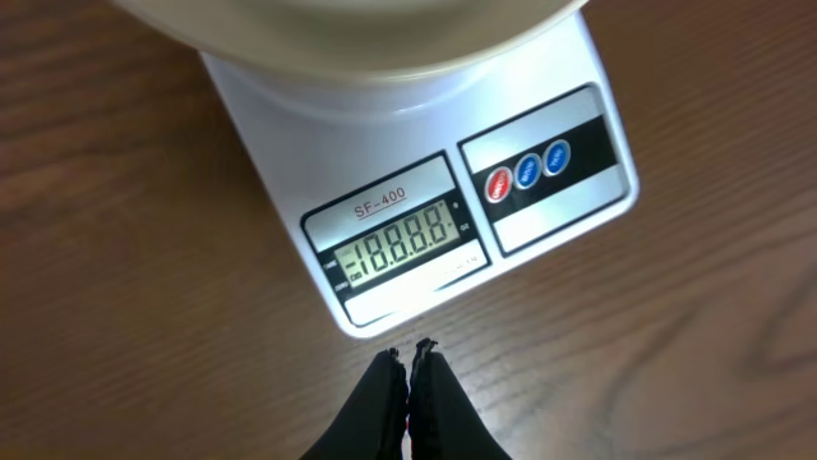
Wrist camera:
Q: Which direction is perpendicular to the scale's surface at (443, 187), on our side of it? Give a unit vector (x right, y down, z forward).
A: [0.13, 0.14, -0.98]
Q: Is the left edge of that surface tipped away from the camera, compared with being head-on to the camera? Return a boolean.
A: False
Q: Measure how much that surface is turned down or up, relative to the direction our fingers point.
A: 18° up.
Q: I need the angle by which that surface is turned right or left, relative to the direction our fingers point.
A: 9° right.
